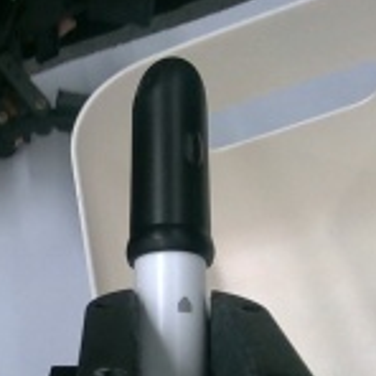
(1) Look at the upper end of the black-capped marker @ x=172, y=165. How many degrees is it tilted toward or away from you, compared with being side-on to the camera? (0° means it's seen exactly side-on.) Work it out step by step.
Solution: Ends: upper x=171, y=57; lower x=173, y=265
Axis, lower to upper (right, down, forward): [-0.03, -0.89, 0.45]
Result: 30 deg away.
